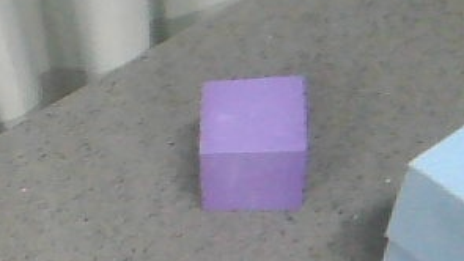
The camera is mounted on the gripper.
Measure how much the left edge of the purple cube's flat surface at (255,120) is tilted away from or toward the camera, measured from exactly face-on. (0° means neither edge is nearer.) 2 deg toward.
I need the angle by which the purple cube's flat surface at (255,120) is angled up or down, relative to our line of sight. 41 deg up.
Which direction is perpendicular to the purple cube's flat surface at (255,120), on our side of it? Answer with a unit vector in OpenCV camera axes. (0.00, -0.65, -0.76)
